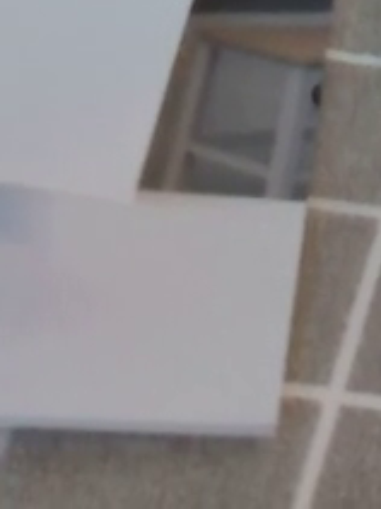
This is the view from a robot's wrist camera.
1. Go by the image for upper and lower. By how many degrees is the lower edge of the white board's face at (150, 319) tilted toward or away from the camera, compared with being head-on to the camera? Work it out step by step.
Normal (right, down, forward): [-0.02, -0.57, -0.82]
Result: 33° toward.
